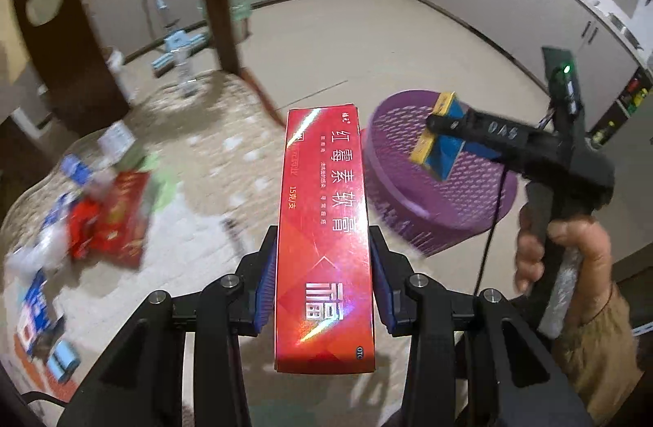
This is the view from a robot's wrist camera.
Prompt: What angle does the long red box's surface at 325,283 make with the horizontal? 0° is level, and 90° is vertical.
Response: 9°

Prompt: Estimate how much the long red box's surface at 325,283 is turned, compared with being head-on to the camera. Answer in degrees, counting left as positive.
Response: 4

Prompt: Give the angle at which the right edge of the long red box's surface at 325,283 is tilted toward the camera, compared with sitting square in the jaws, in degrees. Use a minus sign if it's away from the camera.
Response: 5

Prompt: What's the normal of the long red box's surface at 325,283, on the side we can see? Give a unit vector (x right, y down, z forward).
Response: x=-0.07, y=-0.40, z=-0.92

